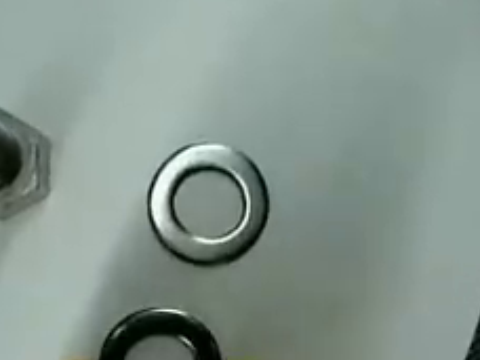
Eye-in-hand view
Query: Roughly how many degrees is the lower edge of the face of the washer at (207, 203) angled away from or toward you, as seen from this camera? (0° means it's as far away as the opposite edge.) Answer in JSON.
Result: {"direction": "toward", "degrees": 7}
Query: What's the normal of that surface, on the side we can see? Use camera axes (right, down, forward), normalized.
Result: (0.18, -0.18, -0.97)
